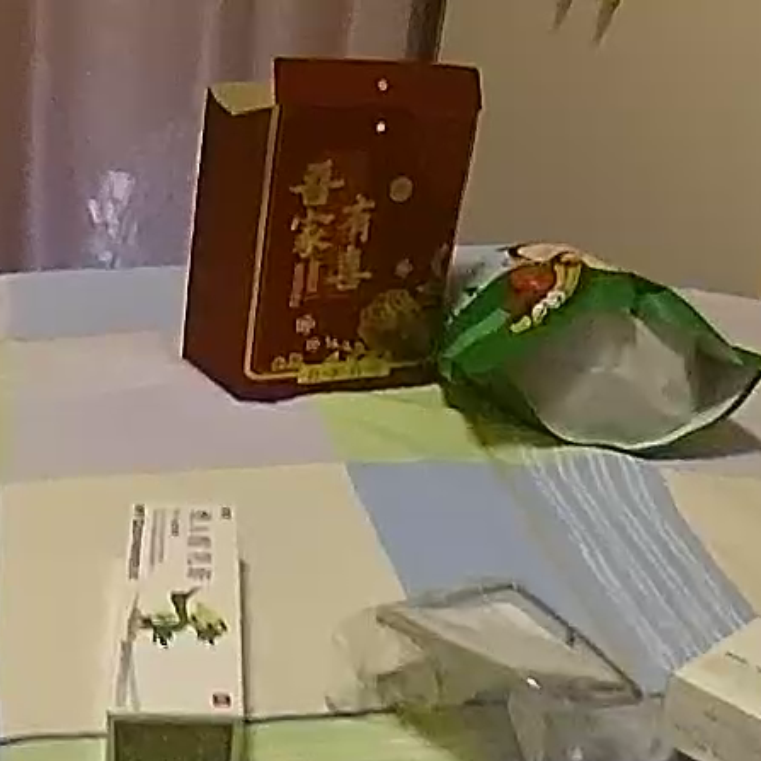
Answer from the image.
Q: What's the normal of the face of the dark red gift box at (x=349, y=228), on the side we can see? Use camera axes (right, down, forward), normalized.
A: [0.51, 0.36, -0.78]
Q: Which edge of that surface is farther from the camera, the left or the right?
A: The right edge.
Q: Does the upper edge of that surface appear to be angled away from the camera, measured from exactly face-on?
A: No.
